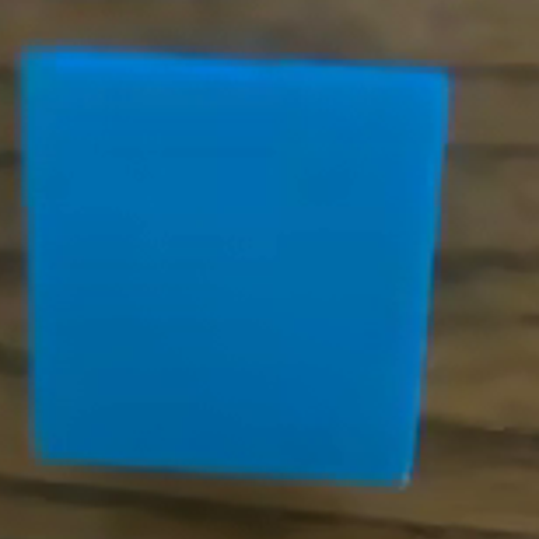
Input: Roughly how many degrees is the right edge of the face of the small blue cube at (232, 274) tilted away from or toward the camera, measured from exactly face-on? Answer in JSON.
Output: {"direction": "toward", "degrees": 5}
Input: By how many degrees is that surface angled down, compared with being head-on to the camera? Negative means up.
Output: 6
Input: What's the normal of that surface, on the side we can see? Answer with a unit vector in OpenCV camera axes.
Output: x=-0.06, y=0.11, z=-0.99
